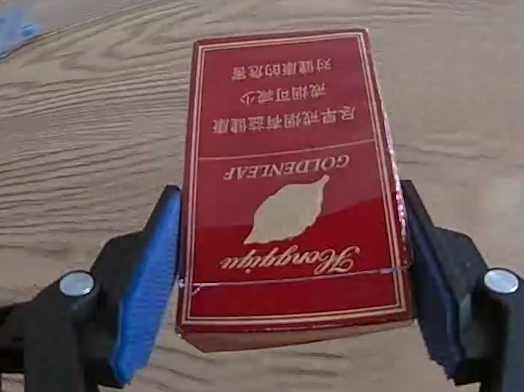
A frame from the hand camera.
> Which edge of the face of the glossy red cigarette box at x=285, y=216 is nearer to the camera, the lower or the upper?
The lower edge.
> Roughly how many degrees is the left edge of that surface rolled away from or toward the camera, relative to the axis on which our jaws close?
Away from the camera by 5 degrees.
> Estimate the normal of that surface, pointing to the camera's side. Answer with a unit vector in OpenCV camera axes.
(-0.13, -0.35, -0.93)
